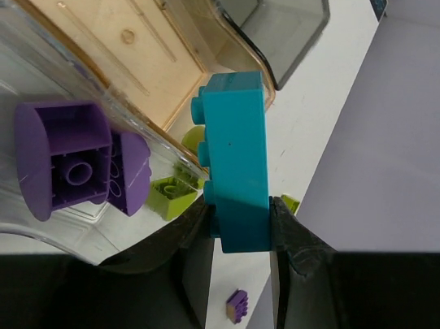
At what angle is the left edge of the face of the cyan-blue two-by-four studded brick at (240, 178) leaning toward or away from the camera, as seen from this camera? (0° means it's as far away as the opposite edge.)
0 degrees.

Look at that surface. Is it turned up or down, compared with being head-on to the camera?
Down.

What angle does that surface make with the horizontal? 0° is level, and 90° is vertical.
51 degrees.

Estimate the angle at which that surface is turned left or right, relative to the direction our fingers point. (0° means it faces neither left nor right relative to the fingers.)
Right by 3 degrees.

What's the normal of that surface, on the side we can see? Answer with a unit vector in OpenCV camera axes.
(-0.06, 0.43, -0.90)

